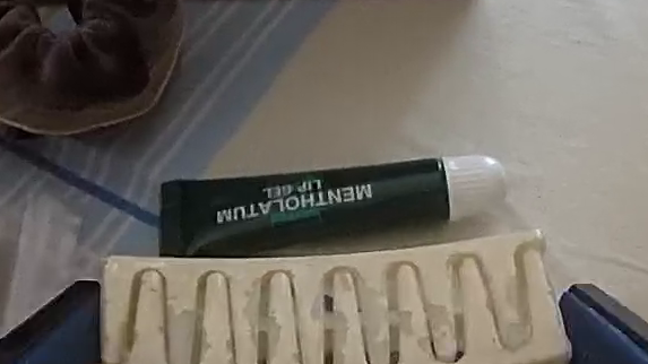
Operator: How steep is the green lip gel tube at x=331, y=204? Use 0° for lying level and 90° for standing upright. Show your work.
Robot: Ends: right x=506, y=178; left x=156, y=228
Axis, left to right (right, down, forward): (0.99, -0.14, -0.04)
Up: (-0.02, -0.54, -0.84)
Result: 5°
